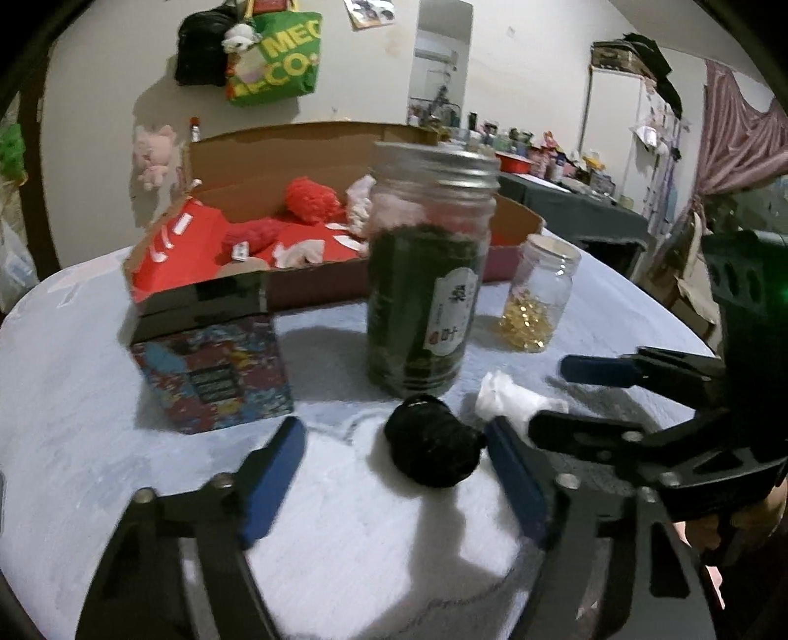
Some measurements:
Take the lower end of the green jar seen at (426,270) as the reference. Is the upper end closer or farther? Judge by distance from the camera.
closer
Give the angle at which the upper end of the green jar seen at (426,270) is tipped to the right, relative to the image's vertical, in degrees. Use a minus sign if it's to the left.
6
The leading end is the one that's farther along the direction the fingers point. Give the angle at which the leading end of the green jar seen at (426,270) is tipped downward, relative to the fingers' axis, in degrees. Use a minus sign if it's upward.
68
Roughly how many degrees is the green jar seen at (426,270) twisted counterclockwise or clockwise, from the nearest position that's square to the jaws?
clockwise by 2°
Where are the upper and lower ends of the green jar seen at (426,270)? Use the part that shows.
(439,141) and (410,399)
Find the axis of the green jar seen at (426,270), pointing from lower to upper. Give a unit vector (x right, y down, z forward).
x=0.05, y=-0.84, z=-0.54
